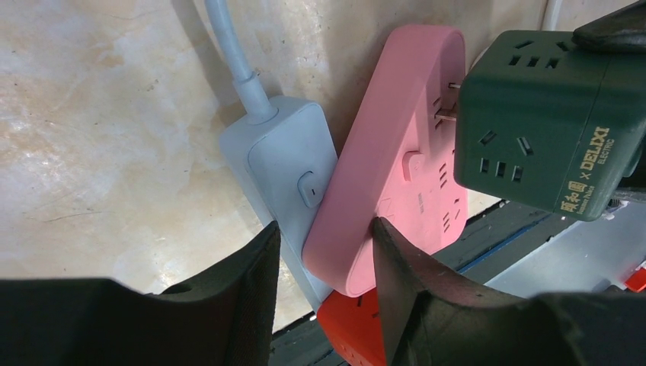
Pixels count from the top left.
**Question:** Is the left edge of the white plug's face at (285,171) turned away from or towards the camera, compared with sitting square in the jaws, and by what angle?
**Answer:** towards the camera by 41 deg

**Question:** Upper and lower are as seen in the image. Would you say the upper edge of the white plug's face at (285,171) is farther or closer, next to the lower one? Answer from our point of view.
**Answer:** closer

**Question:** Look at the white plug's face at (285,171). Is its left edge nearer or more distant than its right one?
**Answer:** nearer

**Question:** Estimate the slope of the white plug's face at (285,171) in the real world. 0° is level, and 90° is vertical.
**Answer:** 17 deg

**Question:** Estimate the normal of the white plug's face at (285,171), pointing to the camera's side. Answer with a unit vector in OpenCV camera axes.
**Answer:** [0.65, 0.32, -0.69]

